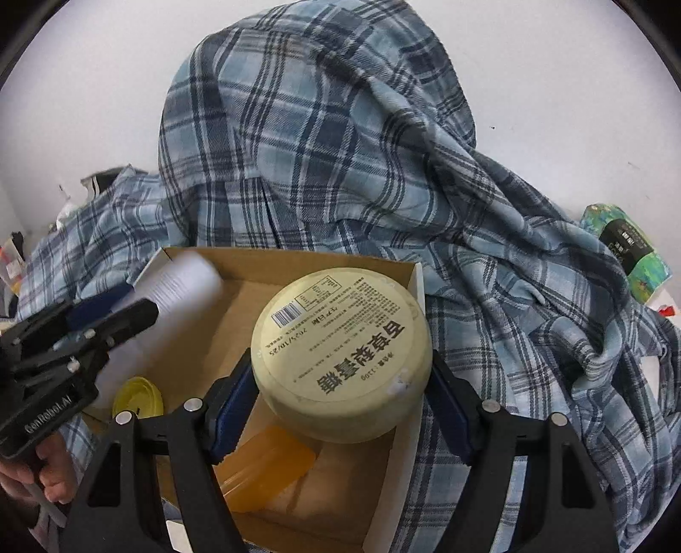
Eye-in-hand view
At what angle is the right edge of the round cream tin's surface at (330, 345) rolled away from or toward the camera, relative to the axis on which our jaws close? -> 6° toward the camera
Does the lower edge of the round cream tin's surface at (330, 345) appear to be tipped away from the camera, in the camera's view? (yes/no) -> no
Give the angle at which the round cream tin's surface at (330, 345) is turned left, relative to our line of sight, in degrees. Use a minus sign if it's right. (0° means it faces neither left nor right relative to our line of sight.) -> 9
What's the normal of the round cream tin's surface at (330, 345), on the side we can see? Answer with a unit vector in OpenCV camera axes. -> x=-0.10, y=-0.68, z=-0.72
